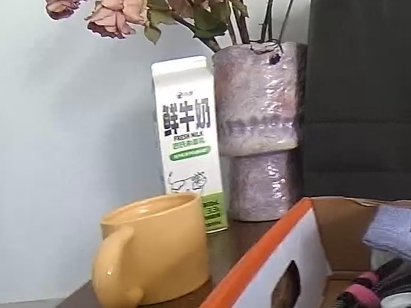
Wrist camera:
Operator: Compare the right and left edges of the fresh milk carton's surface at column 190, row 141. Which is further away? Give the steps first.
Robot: Normal (right, down, forward): [0.20, 0.03, -0.98]
Result: Right.
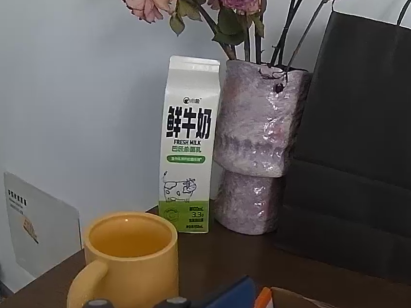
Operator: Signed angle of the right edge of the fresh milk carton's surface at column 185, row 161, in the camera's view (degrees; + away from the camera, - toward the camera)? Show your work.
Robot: Normal (right, down, forward): [0.12, 0.26, -0.96]
Result: 4
